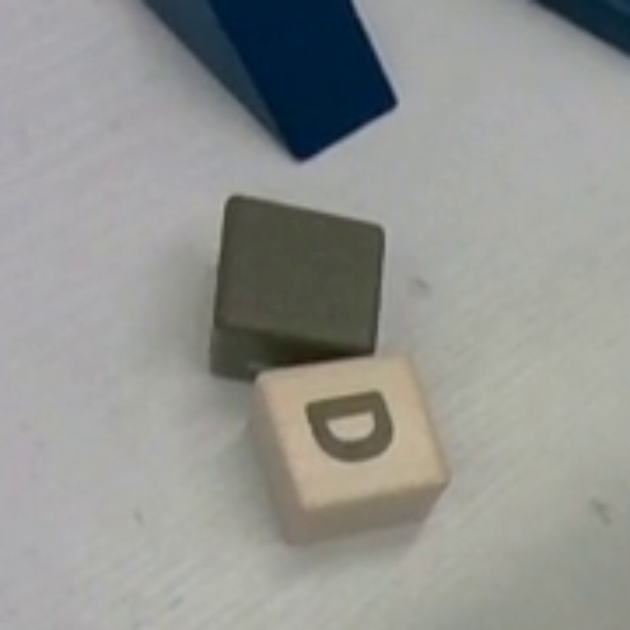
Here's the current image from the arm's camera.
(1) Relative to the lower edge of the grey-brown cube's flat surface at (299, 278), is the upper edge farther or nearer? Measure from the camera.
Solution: Farther
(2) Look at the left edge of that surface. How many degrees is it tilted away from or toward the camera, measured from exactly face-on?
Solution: Toward the camera by 6°
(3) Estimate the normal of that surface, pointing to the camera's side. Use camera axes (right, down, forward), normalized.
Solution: [0.11, -0.39, -0.92]
